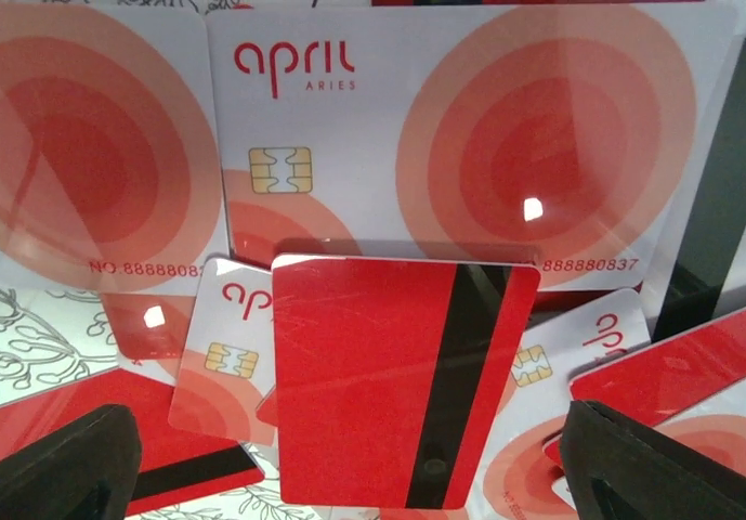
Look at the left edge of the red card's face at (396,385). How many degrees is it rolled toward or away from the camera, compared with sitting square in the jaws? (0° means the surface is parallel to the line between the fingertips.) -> 1° toward
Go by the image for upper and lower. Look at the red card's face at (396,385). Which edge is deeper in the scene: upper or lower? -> lower
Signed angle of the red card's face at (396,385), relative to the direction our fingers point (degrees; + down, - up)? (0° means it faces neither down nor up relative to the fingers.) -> 6
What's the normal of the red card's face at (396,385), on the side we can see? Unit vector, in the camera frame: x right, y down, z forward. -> [0.04, 0.51, -0.86]
